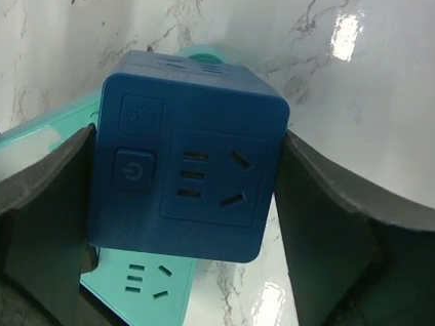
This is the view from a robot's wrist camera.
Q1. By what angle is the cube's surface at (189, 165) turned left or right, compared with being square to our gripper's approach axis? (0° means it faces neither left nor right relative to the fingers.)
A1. 5° right.

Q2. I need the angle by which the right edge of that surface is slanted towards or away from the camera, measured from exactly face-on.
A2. 4° away.

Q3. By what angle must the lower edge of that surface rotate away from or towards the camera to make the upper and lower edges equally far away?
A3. Turn it 22° towards the camera.

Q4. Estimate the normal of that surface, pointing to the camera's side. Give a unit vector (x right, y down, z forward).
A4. (0.13, 0.37, -0.92)

